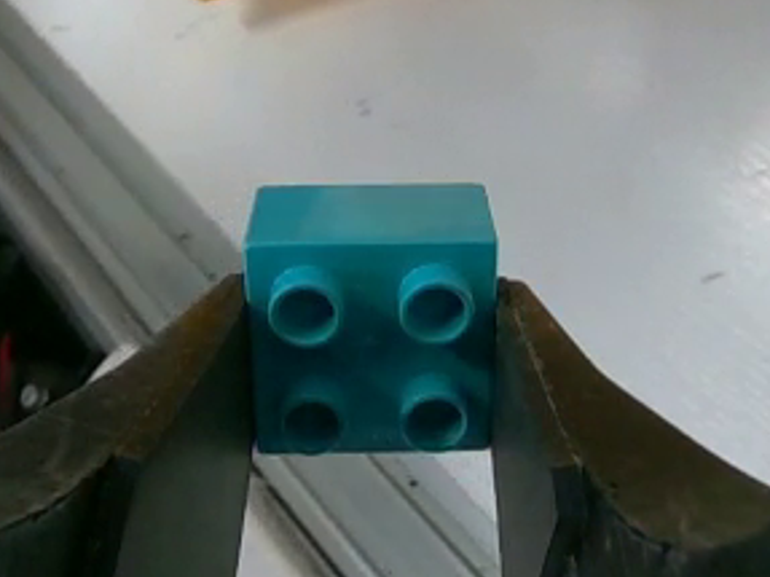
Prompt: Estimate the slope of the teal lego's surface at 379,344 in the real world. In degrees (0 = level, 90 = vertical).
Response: 51 degrees

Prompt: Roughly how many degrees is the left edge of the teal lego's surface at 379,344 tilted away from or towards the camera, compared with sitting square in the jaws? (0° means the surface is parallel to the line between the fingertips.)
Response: 1 degree towards the camera

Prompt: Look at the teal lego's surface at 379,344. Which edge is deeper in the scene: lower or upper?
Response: the lower edge

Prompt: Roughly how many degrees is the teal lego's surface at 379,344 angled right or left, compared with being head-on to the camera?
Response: 1 degree left

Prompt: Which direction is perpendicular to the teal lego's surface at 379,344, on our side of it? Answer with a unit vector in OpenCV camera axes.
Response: [-0.02, 0.44, -0.90]

